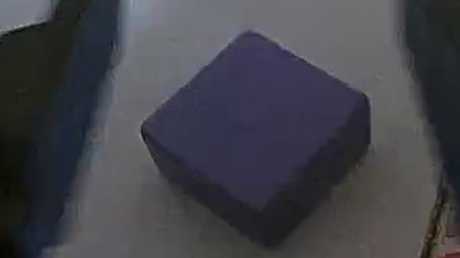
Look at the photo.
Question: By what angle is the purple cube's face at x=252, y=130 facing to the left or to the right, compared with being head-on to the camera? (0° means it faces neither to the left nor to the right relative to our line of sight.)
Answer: 10 degrees to the left

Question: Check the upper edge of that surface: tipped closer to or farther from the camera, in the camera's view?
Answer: farther from the camera

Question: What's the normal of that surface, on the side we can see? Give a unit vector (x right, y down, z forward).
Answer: [-0.17, -0.53, -0.83]

